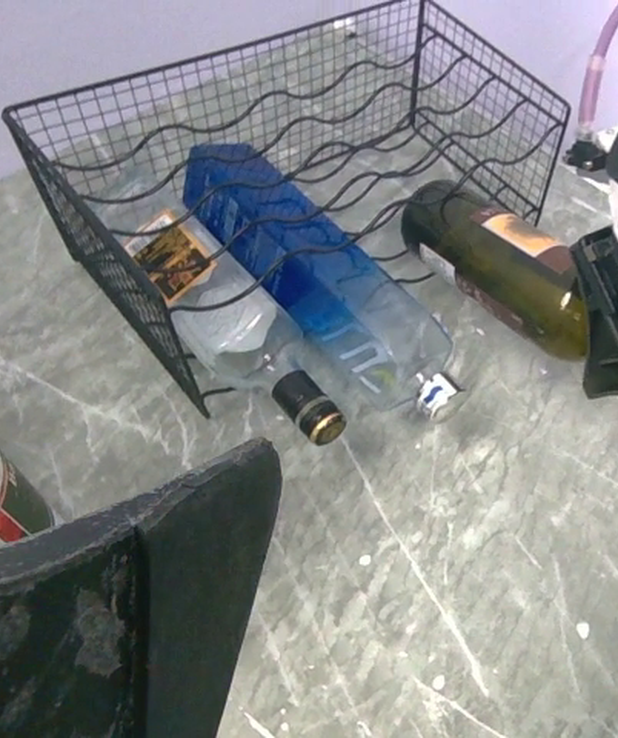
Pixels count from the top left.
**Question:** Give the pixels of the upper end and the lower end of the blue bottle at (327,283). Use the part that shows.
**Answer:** (201,142) and (439,409)

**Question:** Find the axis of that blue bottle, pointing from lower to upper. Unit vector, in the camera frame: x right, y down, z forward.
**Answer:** (-0.58, -0.71, 0.41)

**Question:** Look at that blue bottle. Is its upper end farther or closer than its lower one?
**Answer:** farther

